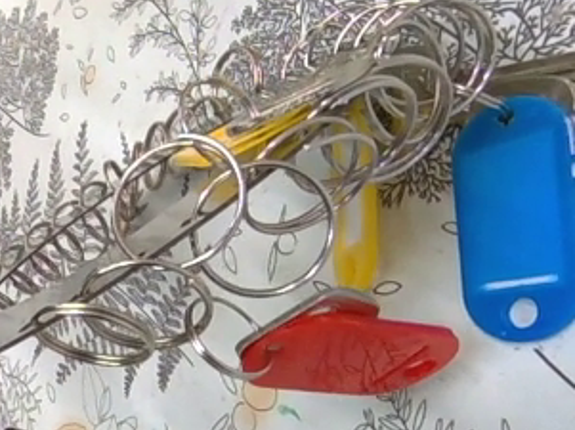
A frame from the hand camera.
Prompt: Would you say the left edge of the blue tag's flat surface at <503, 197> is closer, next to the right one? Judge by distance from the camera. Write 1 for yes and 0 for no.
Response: 0

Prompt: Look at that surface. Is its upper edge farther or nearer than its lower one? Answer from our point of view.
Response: Farther.

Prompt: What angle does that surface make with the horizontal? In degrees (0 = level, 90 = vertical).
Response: 2°.

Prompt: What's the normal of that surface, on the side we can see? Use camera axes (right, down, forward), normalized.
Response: (-0.66, -0.15, -0.73)

